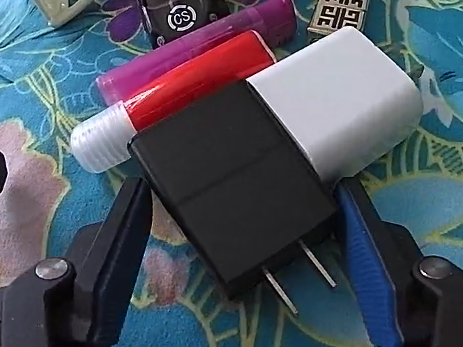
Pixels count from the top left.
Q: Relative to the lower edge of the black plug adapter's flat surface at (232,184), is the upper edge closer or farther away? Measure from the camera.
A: farther away
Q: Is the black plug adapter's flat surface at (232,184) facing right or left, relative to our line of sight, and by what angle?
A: left by 5 degrees
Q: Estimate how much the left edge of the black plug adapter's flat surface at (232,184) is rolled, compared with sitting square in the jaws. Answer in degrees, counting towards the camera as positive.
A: -4
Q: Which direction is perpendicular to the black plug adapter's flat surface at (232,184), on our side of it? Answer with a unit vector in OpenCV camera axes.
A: [-0.08, -0.35, -0.93]
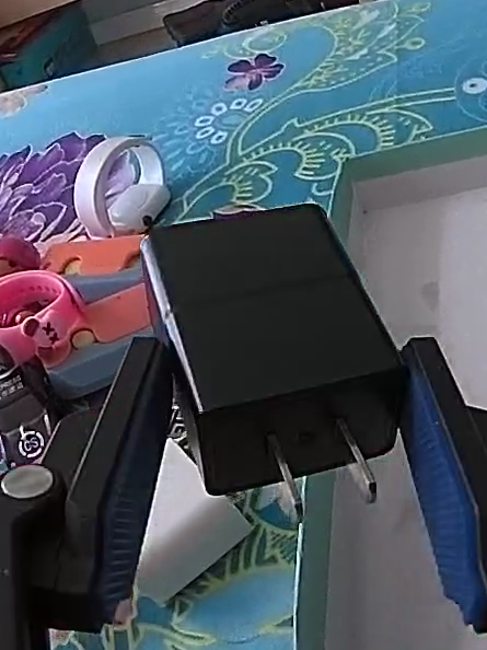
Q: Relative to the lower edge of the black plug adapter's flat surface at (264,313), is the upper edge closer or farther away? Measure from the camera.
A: farther away
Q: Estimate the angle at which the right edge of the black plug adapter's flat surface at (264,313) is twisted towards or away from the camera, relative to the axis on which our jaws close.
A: towards by 2 degrees
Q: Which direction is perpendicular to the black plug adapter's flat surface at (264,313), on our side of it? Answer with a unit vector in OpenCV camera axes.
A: [-0.07, -0.66, -0.75]
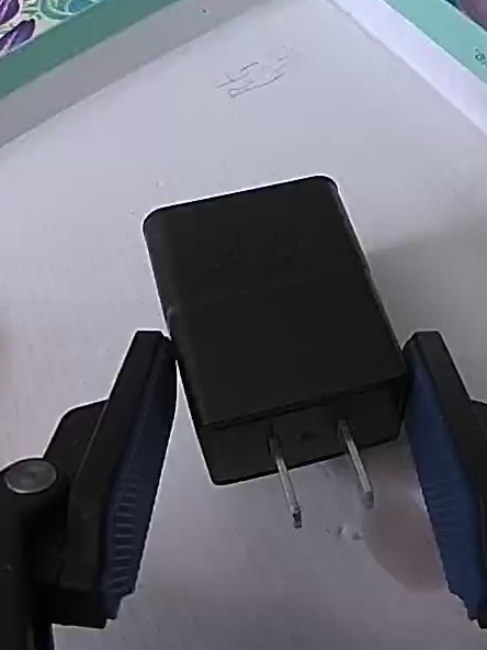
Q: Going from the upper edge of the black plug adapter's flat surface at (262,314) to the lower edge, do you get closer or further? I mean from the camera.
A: closer
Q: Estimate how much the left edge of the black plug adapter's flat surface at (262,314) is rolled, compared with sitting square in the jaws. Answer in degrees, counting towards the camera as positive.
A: -4
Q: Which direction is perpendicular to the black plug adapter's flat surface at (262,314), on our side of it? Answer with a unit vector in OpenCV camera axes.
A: [-0.11, -0.52, -0.85]
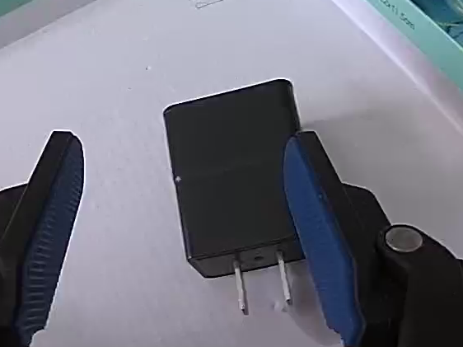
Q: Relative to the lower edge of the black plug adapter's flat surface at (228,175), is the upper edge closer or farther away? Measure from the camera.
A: farther away
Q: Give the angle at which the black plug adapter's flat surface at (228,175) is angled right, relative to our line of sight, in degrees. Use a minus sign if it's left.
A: -8
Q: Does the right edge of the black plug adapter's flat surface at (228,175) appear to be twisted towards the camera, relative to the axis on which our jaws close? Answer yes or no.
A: yes
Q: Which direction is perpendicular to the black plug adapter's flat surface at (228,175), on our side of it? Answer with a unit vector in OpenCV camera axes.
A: [-0.13, -0.39, -0.91]
